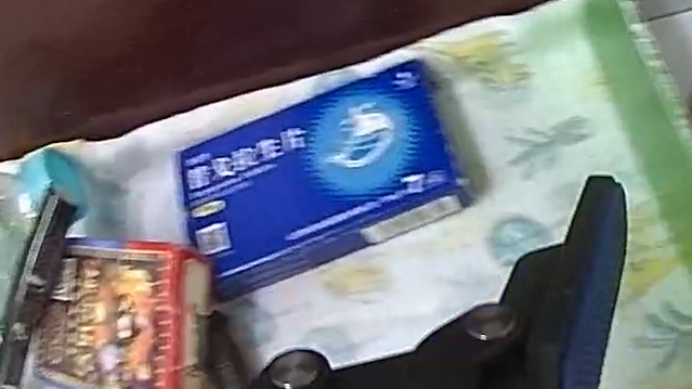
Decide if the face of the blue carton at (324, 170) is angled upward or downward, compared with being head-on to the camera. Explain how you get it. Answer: Normal (right, down, forward): [-0.33, -0.39, -0.86]
Result: up
